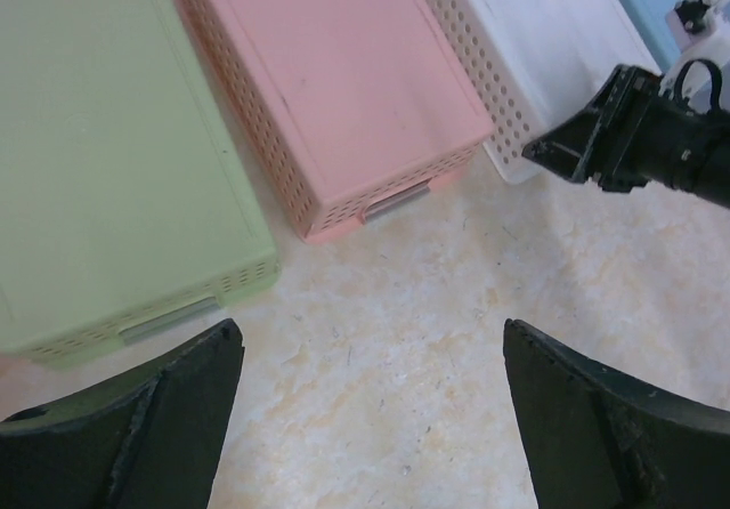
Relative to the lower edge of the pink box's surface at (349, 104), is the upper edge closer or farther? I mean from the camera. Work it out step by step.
Normal (right, down, forward): [0.26, -0.21, -0.94]
Result: farther
